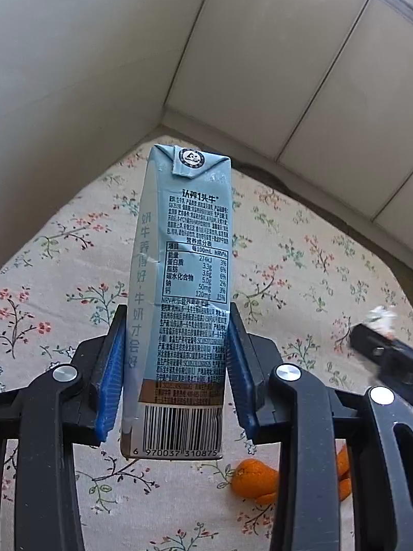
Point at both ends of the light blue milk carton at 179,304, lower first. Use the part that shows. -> 170,460 and 187,145
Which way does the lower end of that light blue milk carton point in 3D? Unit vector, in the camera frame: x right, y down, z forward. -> [-0.04, 0.99, -0.17]
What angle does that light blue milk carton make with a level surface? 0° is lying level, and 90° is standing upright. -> 25 deg
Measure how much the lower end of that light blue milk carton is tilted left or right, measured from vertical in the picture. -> left by 3 deg
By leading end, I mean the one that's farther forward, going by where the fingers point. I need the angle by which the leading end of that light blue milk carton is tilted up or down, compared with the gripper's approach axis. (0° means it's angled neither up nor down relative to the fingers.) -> up by 58 deg
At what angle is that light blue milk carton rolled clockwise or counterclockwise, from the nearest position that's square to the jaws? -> clockwise by 4 deg
